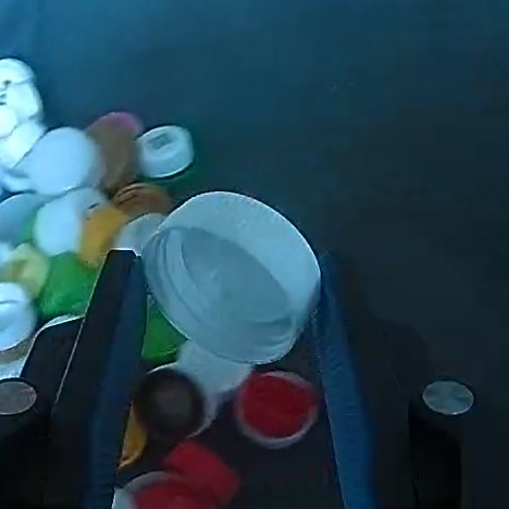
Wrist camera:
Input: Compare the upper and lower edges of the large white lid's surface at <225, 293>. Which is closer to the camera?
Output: Upper
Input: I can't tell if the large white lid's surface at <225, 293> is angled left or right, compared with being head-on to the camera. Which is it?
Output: Left
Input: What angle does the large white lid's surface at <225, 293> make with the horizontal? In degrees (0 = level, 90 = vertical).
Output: 62°
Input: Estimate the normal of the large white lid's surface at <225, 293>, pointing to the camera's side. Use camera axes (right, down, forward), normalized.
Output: [-0.36, 0.46, -0.81]
